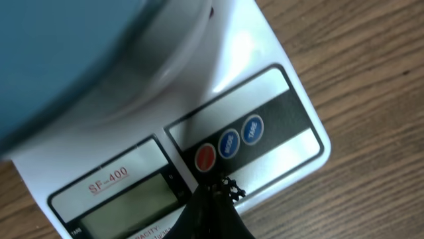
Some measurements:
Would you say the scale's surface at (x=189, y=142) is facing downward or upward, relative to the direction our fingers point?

Up.

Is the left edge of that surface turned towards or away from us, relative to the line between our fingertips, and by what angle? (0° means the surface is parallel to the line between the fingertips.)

Towards by 1 degree.

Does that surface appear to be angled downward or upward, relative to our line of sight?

Down.

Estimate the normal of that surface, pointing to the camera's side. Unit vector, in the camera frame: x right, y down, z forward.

(0.02, 0.09, -1.00)

